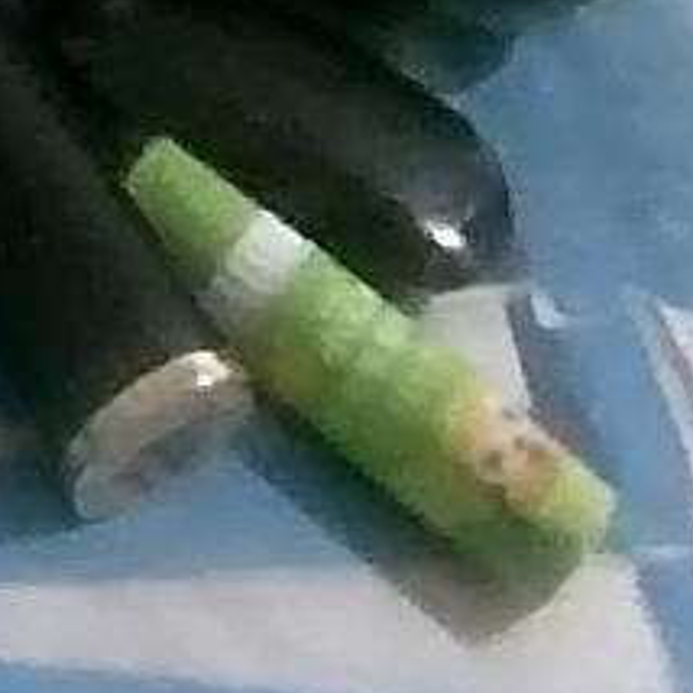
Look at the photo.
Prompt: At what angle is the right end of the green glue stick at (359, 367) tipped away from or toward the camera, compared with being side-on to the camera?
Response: Away by 1 degree

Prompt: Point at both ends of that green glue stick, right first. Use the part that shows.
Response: (584, 572) and (124, 170)

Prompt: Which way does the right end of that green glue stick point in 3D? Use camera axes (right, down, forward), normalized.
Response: (0.78, 0.62, 0.01)

